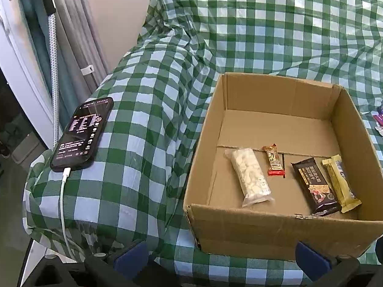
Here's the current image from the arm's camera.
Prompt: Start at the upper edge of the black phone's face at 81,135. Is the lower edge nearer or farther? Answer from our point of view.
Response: nearer

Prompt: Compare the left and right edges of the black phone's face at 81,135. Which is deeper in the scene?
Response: the left edge

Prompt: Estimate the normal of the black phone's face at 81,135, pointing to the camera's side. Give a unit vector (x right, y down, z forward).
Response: [-0.08, -0.72, -0.68]

